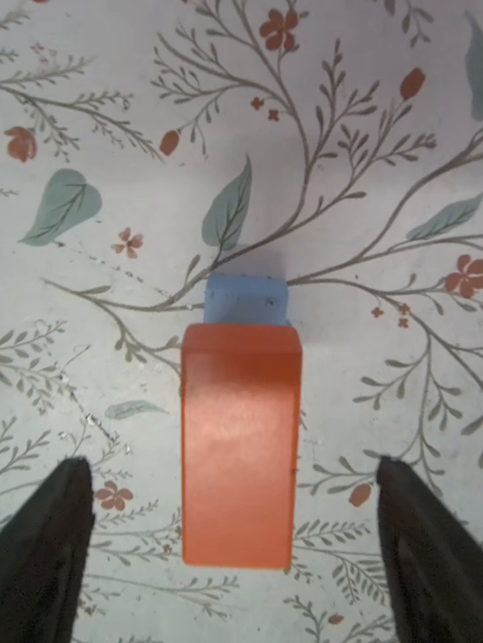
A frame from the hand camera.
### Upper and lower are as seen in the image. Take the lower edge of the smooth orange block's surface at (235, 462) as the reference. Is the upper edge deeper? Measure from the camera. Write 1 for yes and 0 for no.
0

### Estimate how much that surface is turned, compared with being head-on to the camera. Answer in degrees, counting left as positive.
2

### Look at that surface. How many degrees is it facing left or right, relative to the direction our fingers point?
2 deg left.

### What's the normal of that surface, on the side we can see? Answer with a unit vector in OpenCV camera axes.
[-0.02, 0.39, -0.92]

